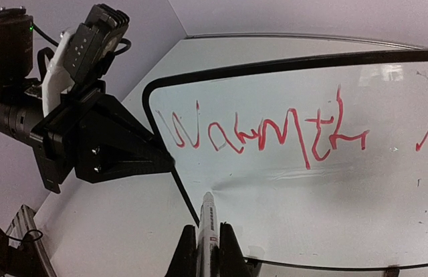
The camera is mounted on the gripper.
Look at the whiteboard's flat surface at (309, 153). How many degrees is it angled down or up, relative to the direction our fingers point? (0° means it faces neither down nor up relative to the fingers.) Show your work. Normal (right, down, forward): [-0.39, 0.55, -0.74]
Fingers: [-0.02, -0.53, 0.85]
Result: Down by 5 degrees
